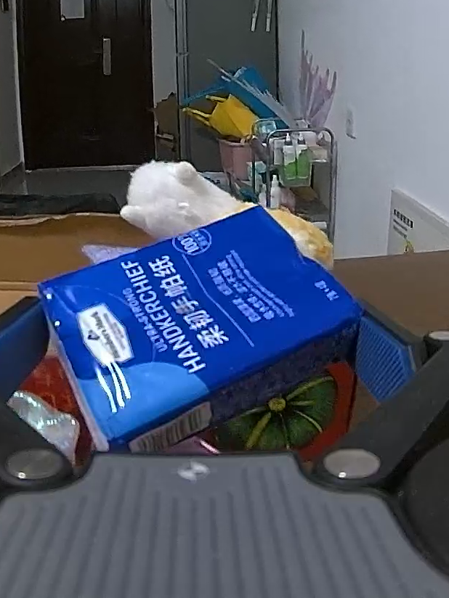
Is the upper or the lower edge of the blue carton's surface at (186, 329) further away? The upper edge.
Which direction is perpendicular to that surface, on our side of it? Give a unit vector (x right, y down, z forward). x=0.03, y=-0.64, z=-0.77
